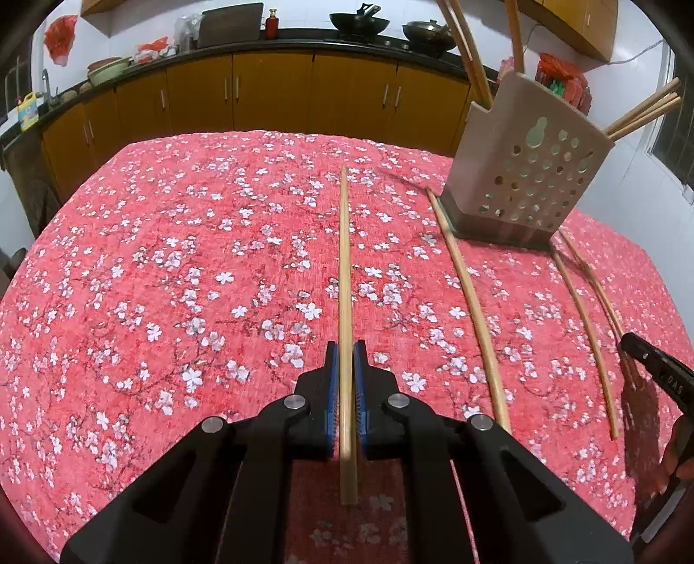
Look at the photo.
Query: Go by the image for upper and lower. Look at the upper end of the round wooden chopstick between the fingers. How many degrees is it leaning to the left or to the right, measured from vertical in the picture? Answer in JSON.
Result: {"direction": "left", "degrees": 1}
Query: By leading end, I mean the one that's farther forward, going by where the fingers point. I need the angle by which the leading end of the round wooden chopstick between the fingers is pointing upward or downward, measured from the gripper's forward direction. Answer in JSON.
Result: {"direction": "up", "degrees": 34}
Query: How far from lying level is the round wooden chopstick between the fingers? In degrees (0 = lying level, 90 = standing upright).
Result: 2 degrees.
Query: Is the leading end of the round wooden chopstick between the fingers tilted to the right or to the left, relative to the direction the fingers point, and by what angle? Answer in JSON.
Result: {"direction": "left", "degrees": 1}
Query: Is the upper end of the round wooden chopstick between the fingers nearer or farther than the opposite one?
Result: Farther.
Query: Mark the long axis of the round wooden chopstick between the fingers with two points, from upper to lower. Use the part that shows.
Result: (343, 165) and (348, 505)
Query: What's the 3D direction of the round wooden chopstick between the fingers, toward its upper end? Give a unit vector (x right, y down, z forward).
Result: x=-0.02, y=-0.76, z=0.65
